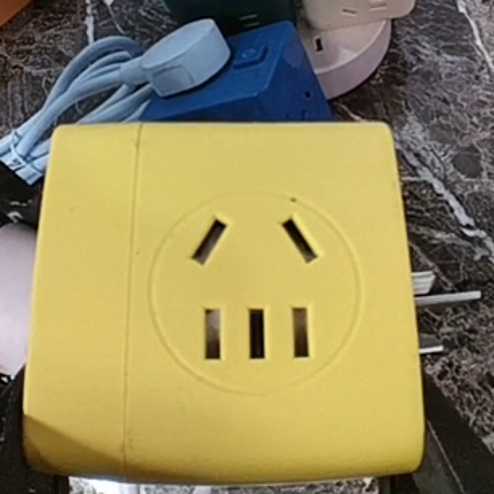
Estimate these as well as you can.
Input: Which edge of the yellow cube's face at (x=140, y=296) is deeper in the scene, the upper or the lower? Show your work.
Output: Normal (right, down, forward): [0.02, -0.24, -0.97]
Result: Upper.
